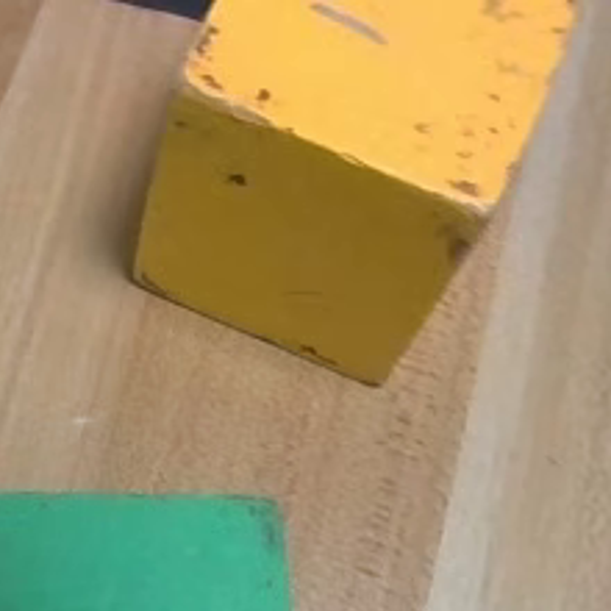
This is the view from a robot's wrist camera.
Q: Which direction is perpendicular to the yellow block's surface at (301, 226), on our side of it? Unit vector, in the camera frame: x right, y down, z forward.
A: x=-0.32, y=0.71, z=-0.62
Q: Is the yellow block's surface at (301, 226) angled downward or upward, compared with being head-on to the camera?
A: Down.
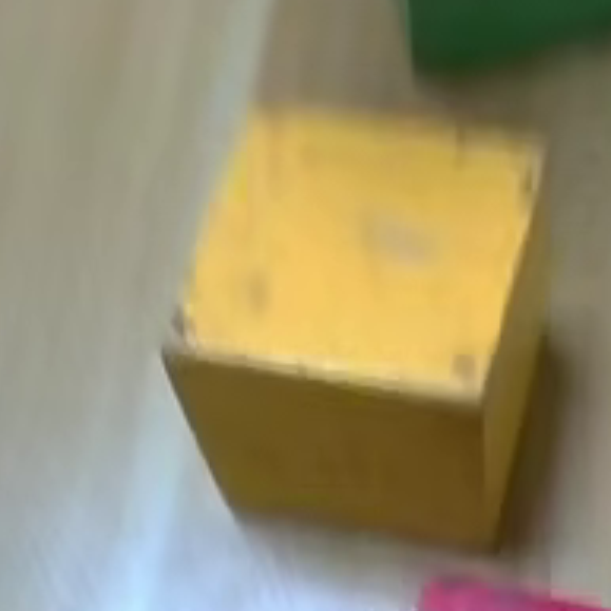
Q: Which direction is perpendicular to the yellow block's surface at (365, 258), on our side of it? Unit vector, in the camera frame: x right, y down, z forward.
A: x=-0.13, y=-0.61, z=-0.78
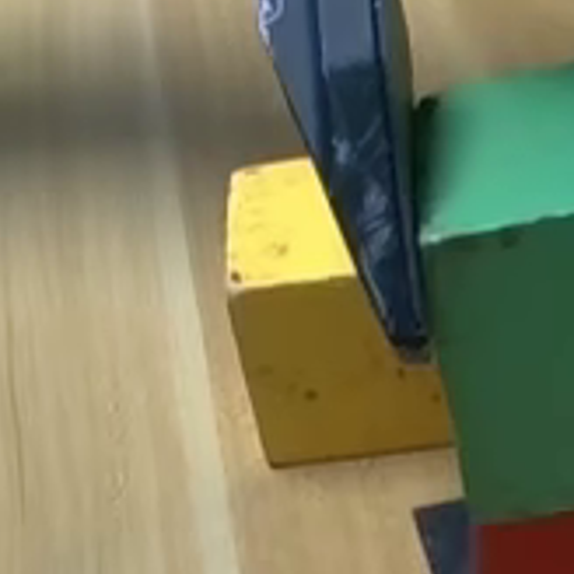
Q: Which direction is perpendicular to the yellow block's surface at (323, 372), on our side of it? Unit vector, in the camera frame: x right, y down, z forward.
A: x=0.01, y=0.53, z=-0.85
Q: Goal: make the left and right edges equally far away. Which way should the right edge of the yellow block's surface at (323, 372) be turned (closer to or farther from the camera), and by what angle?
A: Turn it closer to the camera by 2 degrees.
